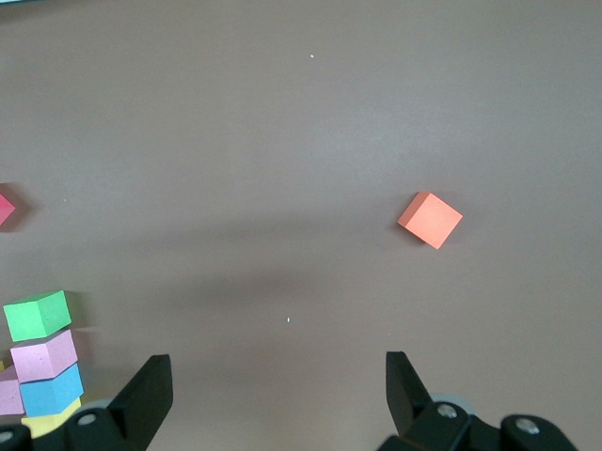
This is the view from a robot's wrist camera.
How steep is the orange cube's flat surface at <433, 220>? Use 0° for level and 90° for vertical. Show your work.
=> Normal (right, down, forward): x=-0.10, y=0.12, z=-0.99
Up: x=-0.06, y=0.12, z=-0.99
Result: 2°
